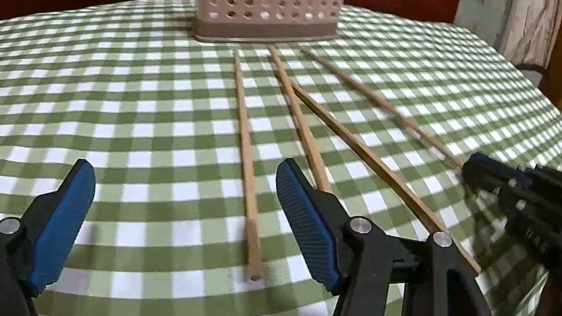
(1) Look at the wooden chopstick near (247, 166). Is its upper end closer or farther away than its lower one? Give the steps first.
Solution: Ends: upper (235, 51); lower (254, 280)
Axis, lower to upper (right, down, forward): x=-0.15, y=-0.72, z=0.67
Result: farther away
